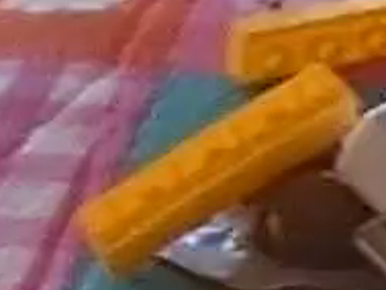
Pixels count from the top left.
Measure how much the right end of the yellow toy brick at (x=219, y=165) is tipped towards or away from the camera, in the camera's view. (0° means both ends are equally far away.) 10° away from the camera
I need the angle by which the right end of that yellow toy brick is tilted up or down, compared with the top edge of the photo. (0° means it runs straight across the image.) 31° up
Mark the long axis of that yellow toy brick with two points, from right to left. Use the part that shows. (x=352, y=89) and (x=89, y=247)
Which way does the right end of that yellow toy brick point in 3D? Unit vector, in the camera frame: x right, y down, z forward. (0.87, -0.47, 0.17)
